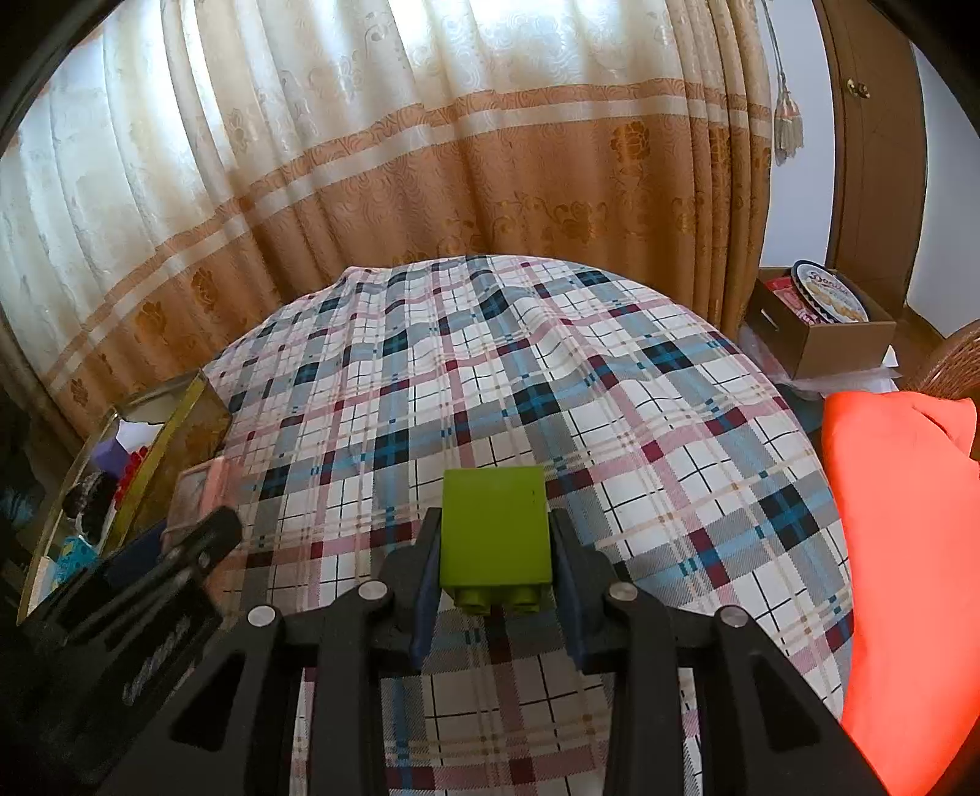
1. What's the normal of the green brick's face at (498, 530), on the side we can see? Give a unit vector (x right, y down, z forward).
(-0.07, -0.60, -0.79)
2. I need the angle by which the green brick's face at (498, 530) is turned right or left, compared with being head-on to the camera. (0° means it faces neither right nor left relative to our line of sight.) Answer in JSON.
{"direction": "left", "degrees": 3}
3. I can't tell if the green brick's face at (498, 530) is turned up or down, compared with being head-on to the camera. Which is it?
Up.
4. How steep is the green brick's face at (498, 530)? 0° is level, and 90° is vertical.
15°.
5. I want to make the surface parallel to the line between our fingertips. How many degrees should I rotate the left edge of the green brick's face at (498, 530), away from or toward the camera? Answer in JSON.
{"turn": "toward", "degrees": 4}
